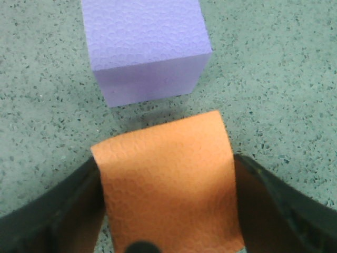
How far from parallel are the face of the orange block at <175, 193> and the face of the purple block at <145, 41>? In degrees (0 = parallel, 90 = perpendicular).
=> 8°
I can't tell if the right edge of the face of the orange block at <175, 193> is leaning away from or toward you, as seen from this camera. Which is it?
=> Away
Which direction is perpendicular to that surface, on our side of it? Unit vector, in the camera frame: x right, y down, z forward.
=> (0.13, -0.08, -0.99)
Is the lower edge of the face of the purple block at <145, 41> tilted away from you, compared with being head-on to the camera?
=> No
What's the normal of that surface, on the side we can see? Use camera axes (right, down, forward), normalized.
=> (0.09, -0.20, -0.97)
